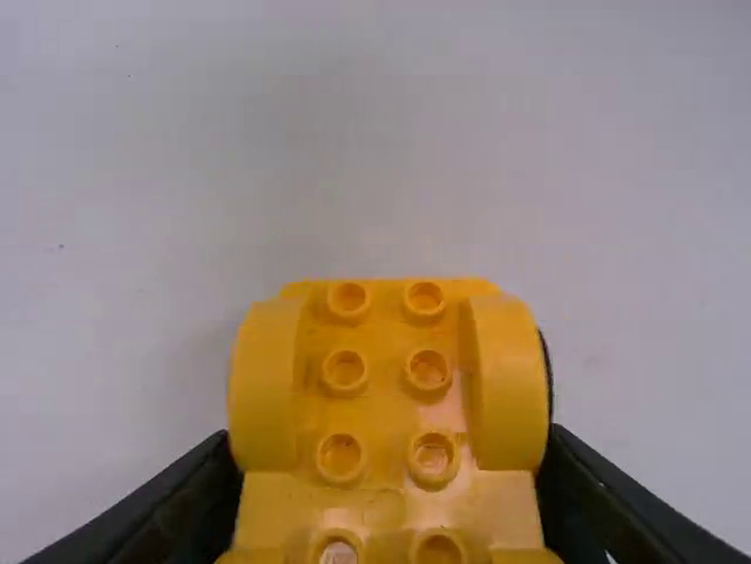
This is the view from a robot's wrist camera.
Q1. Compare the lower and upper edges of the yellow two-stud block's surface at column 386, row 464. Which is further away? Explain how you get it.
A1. Normal (right, down, forward): [0.01, -0.50, -0.87]
Result: upper

